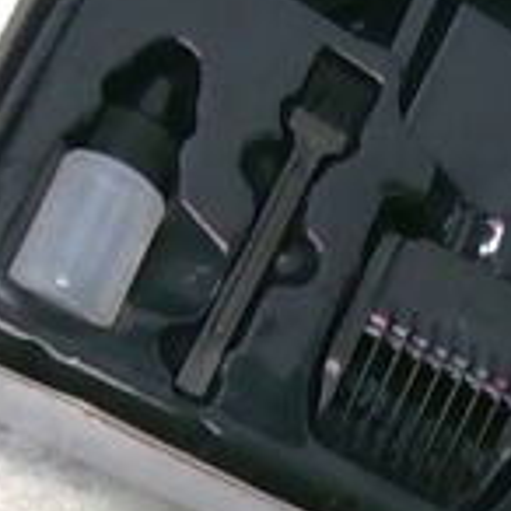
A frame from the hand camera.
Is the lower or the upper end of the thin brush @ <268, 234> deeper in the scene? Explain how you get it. Ends: upper <353, 67>; lower <187, 395>
Axis, lower to upper (right, down, forward): x=0.44, y=-0.82, z=0.38
Result: Upper
